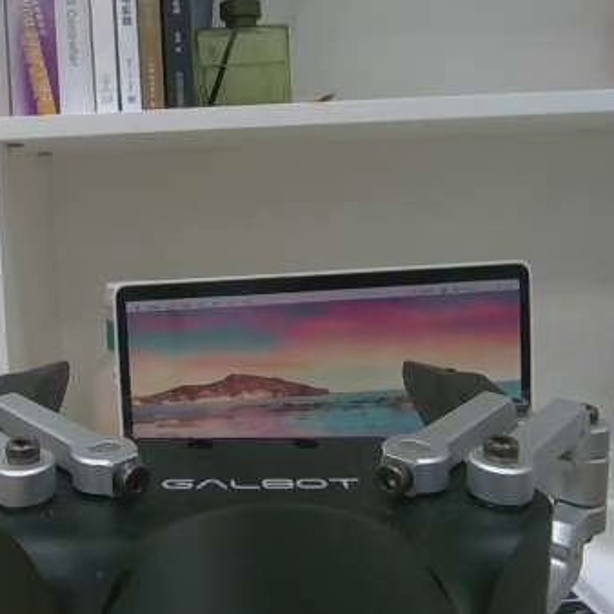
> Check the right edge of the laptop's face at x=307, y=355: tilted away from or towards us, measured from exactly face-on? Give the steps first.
Normal (right, down, forward): x=0.21, y=0.18, z=-0.96
Result: away
